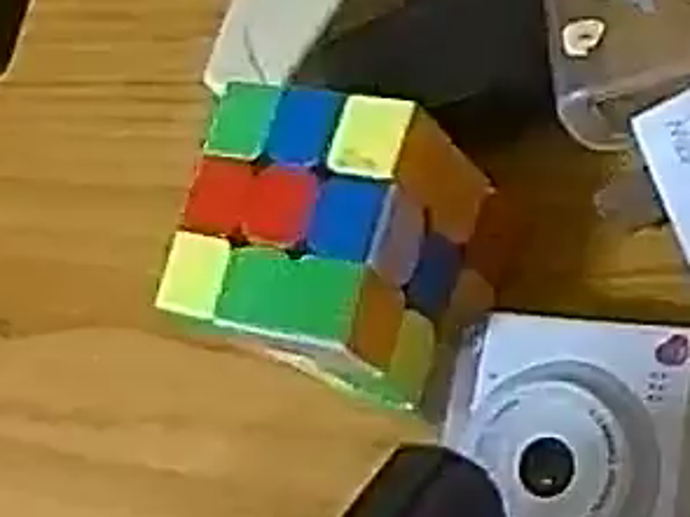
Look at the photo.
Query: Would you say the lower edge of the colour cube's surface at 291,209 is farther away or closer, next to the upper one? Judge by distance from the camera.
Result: closer
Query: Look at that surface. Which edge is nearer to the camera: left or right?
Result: right
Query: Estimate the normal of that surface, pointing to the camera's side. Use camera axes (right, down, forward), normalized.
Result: x=-0.49, y=-0.35, z=-0.80
